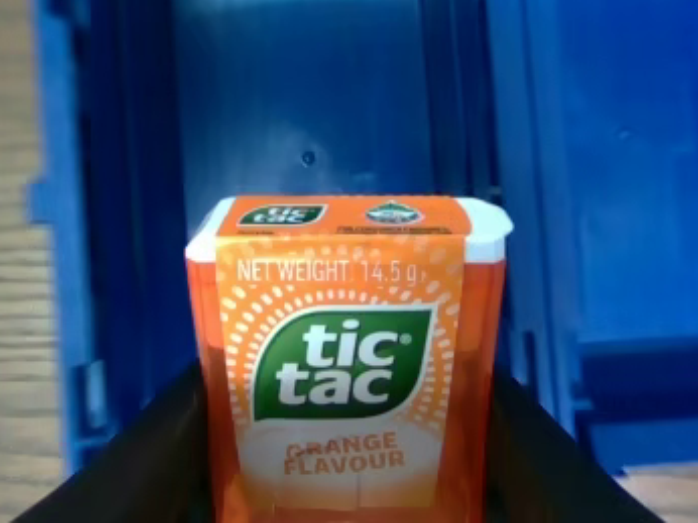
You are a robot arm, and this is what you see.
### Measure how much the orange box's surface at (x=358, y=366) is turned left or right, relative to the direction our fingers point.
right by 4 deg

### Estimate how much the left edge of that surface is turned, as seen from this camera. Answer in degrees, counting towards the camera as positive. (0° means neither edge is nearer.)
2

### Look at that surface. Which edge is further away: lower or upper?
lower

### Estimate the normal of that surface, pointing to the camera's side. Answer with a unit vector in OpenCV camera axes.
x=0.02, y=0.32, z=-0.95

